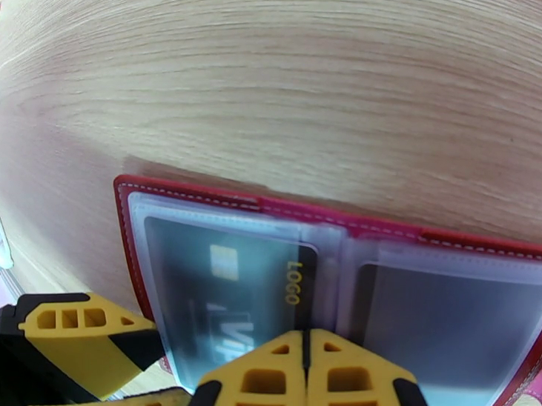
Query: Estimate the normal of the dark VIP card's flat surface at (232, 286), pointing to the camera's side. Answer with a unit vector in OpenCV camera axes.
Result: x=-0.33, y=0.29, z=-0.90
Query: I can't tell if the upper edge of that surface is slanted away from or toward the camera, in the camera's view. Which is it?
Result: Toward.
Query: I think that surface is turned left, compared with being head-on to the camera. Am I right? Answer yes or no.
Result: Yes.
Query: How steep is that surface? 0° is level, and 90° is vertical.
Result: 5°.
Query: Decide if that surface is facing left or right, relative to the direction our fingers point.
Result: Left.
